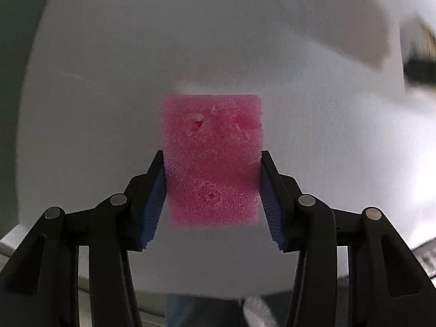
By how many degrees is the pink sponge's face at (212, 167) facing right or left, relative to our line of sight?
3° right
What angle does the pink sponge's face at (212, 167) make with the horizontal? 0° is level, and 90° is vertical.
1°
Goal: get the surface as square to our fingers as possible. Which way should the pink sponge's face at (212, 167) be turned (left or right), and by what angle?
turn it 2° left
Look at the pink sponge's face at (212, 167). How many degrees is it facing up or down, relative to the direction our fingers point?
12° up
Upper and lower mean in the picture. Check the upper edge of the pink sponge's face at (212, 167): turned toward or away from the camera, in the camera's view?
toward
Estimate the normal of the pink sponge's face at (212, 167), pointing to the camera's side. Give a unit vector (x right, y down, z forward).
(0.08, 0.34, -0.94)
